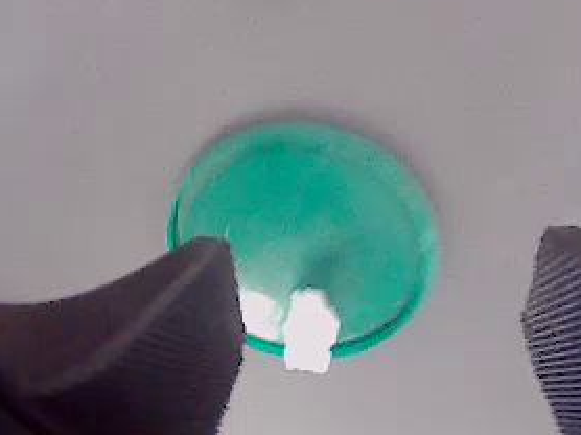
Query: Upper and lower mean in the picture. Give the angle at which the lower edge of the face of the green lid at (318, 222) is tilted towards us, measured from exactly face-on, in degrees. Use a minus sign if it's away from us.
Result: -16
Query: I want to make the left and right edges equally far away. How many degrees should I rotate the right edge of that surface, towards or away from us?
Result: Turn it towards us by 4 degrees.
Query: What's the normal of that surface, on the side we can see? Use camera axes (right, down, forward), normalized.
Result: (0.02, 0.27, -0.96)
